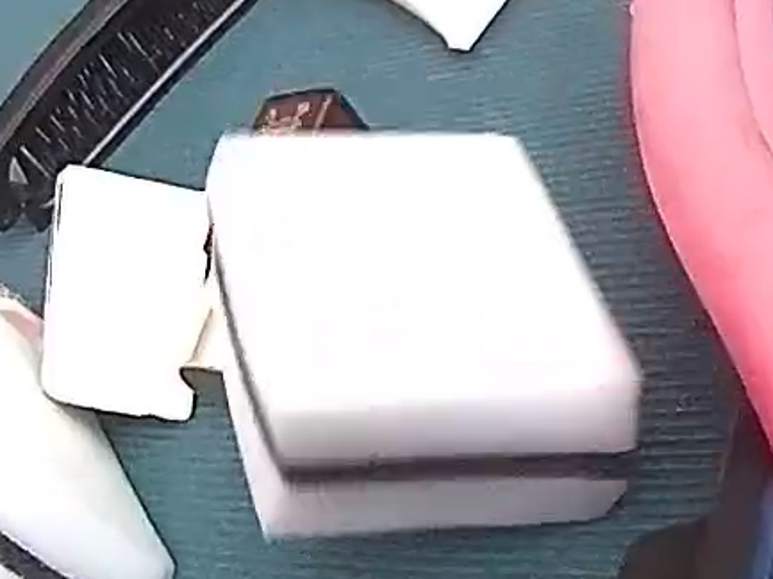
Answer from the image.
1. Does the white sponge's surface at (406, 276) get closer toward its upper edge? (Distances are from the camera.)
No
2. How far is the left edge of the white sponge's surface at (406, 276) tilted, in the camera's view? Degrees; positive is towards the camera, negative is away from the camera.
-7
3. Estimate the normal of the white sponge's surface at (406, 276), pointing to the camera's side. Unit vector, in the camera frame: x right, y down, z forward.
(-0.10, -0.66, -0.74)
